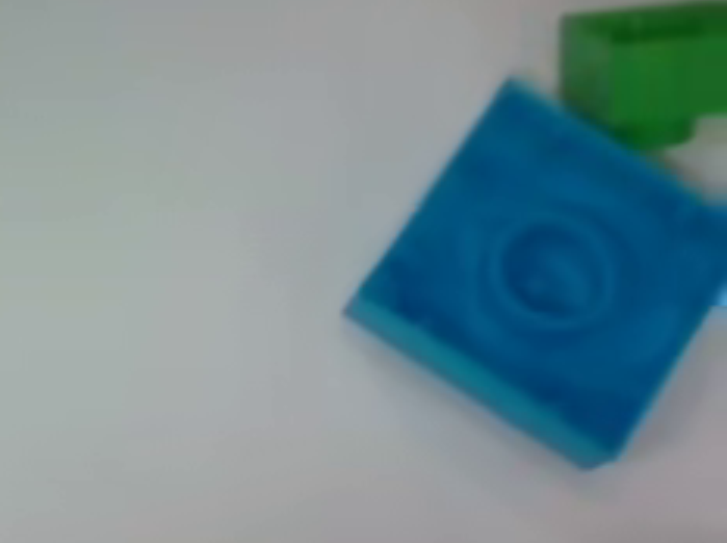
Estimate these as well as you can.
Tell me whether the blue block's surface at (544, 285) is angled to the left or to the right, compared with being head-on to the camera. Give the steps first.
Normal (right, down, forward): [0.21, -0.17, -0.96]
Result: to the right
